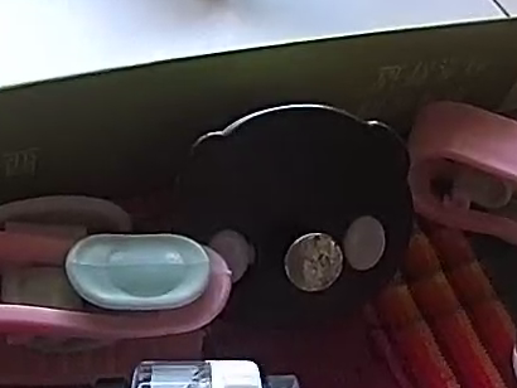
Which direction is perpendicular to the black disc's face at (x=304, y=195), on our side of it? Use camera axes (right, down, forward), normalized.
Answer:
[0.35, 0.17, -0.92]
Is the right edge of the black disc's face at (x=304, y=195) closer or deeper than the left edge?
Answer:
Deeper.
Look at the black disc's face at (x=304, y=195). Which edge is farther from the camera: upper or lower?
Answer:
Lower.
